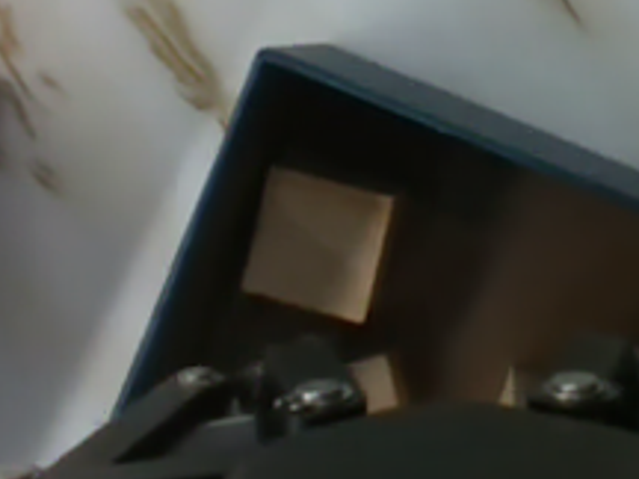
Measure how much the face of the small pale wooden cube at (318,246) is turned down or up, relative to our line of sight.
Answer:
Down by 9°.
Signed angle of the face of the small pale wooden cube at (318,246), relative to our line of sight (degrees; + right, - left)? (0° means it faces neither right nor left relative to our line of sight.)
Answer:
-11
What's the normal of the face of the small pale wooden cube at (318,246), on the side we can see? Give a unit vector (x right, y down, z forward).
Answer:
(-0.19, 0.15, -0.97)
